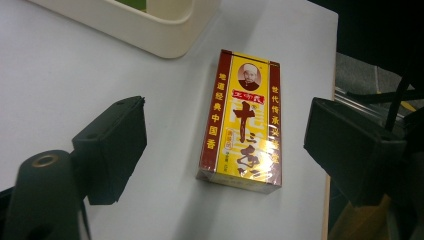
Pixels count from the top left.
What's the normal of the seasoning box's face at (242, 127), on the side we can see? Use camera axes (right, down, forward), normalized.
(0.18, -0.51, -0.84)
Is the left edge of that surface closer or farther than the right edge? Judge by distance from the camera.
closer
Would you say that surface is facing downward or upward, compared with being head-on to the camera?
up
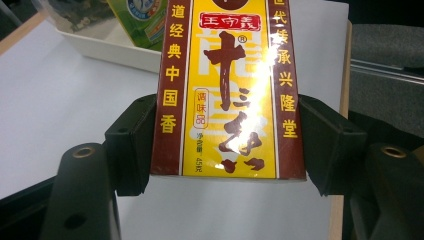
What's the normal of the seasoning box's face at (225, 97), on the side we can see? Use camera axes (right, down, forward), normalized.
(0.06, -0.29, -0.96)
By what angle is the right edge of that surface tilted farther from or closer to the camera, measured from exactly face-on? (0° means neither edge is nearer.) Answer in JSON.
{"direction": "farther", "degrees": 7}
